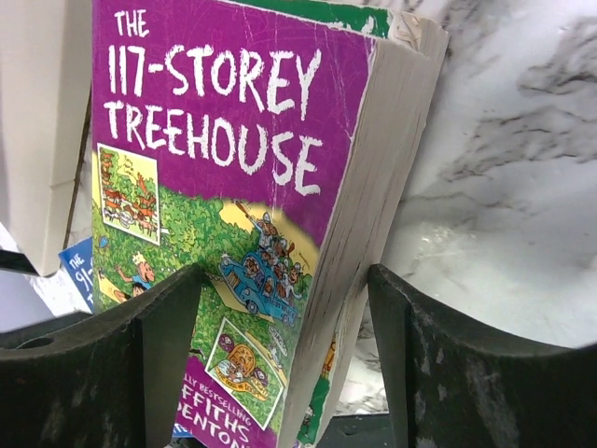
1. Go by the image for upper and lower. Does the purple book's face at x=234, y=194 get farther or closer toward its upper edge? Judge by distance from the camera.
closer
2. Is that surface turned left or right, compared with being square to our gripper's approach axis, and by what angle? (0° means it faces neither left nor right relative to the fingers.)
33° left
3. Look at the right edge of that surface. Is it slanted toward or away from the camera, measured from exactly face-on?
toward
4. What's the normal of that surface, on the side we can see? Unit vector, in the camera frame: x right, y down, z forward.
[-0.50, 0.29, -0.81]
